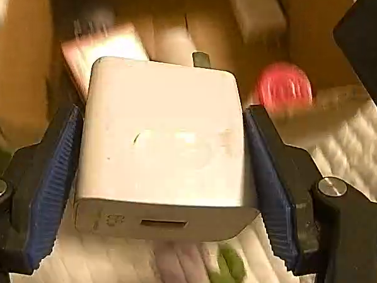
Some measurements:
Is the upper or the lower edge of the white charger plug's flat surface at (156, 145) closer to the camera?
lower
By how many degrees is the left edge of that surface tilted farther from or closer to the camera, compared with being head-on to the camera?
closer by 11 degrees
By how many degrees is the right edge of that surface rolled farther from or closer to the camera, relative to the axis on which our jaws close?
farther by 9 degrees
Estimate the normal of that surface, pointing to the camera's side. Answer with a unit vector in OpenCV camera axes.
[0.23, -0.48, -0.84]
